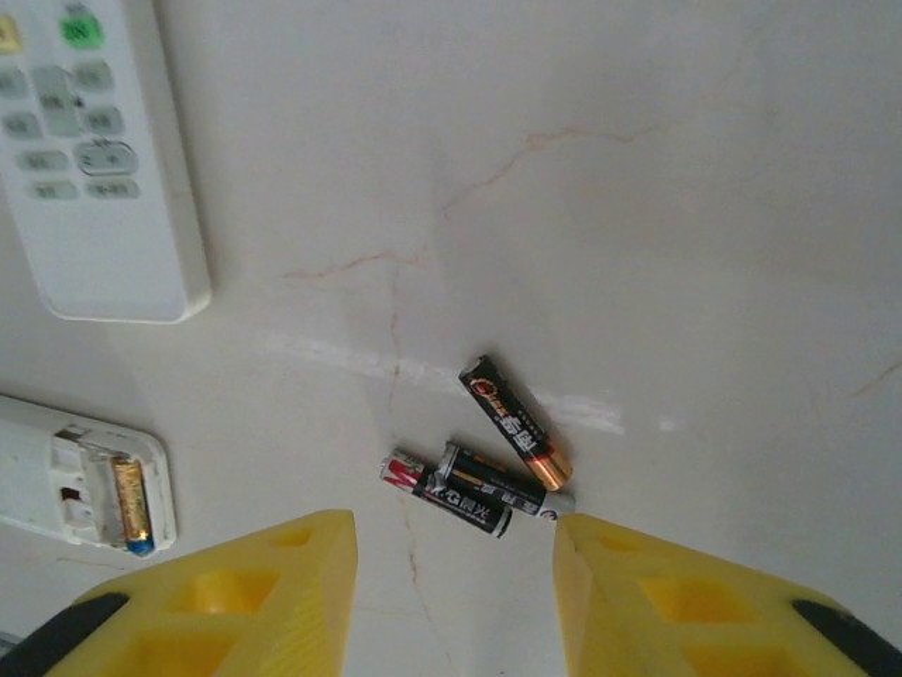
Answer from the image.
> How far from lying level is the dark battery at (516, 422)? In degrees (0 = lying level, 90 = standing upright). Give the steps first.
Ends: upper (471, 364); lower (564, 484)
Axis, lower to upper (right, down, forward): [-0.60, -0.78, -0.15]
Up: [-0.23, 0.37, -0.90]
Result: 1 degree.
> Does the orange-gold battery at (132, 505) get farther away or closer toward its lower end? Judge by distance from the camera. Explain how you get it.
Ends: lower (142, 556); upper (123, 456)
Axis, upper to lower (right, down, forward): [-0.08, 0.91, 0.40]
Result: Farther away.
